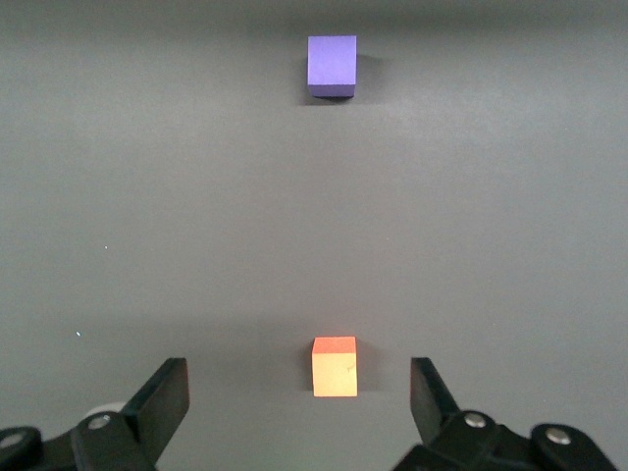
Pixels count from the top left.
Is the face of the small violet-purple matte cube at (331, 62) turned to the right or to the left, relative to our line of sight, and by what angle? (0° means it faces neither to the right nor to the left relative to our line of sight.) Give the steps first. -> Normal (right, down, forward): x=-0.08, y=0.12, z=-0.99
Result: 2° left
